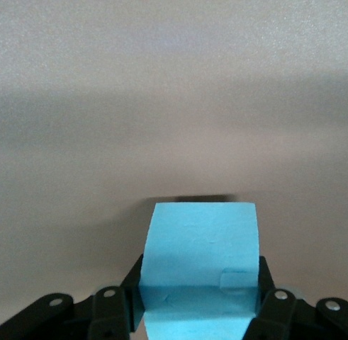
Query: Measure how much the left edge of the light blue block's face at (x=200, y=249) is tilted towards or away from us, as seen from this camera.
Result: 4 deg away from us.
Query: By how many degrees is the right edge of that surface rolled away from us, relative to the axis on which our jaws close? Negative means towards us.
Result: 0
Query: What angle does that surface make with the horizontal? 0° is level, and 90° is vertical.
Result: 74 deg.
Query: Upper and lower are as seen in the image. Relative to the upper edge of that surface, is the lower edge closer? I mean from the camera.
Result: Yes.
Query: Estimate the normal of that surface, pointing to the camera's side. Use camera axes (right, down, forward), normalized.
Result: x=-0.11, y=-0.81, z=-0.58
